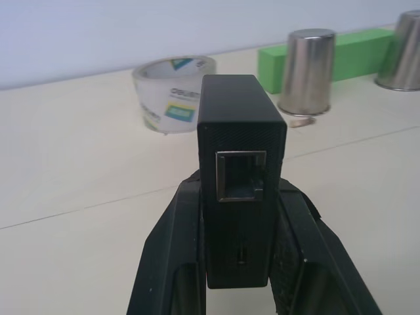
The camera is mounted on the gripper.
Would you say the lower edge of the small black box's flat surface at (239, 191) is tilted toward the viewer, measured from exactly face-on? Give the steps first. Normal (right, down, forward): x=-0.01, y=0.36, z=-0.93
Result: no
